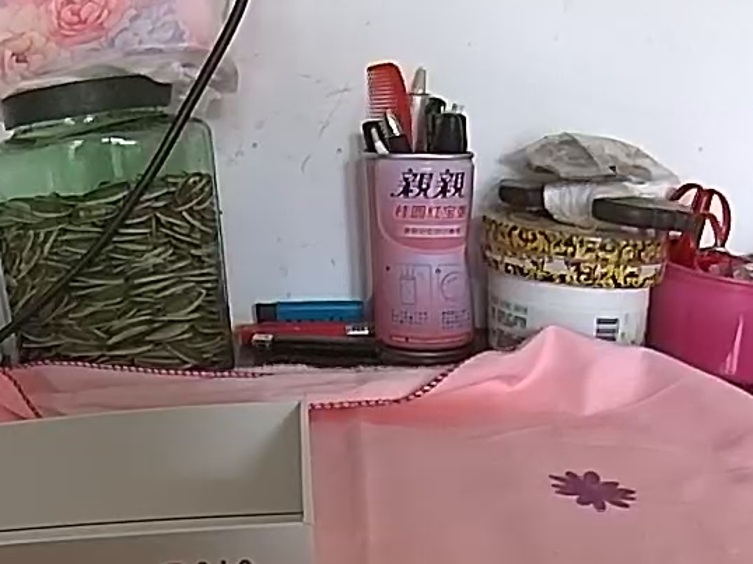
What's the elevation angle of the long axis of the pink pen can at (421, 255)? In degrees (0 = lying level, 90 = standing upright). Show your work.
Ends: lower (425, 358); upper (415, 153)
Axis, upper to lower (right, down, forward): [0.04, 0.97, 0.24]
Up: [-0.02, -0.97, -0.22]
Result: 88 degrees
